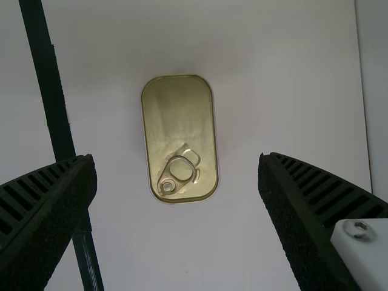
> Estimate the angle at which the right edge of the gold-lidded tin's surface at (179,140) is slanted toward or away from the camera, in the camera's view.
away from the camera by 2 deg
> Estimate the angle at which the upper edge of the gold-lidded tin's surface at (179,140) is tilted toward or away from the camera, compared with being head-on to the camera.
toward the camera by 6 deg
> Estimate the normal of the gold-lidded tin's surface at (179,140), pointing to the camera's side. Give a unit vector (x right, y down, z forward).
x=0.09, y=0.12, z=-0.99
